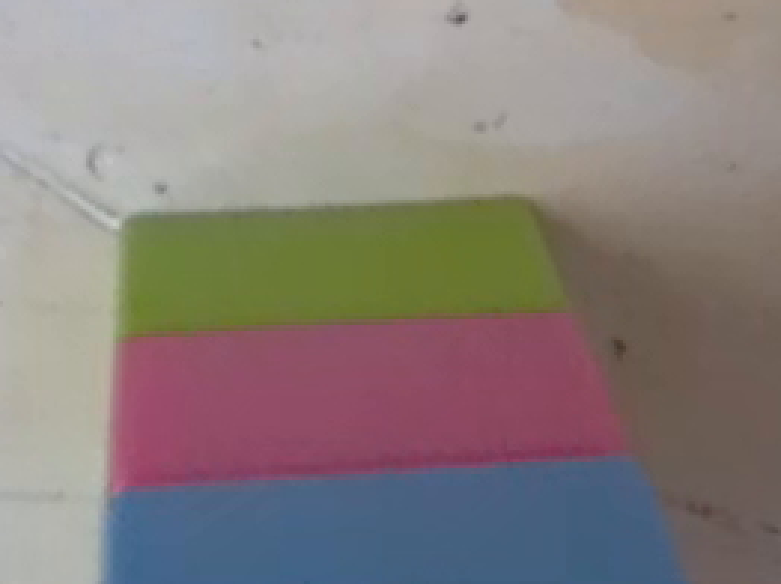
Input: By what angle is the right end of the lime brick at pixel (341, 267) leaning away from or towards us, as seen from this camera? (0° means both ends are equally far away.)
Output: 4° away
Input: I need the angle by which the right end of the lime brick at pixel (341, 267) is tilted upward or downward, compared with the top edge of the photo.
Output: 3° up
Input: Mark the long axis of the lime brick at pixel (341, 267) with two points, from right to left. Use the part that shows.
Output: (566, 257) and (116, 277)
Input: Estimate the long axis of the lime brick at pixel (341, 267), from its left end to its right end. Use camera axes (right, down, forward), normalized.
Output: [0.99, -0.04, 0.10]
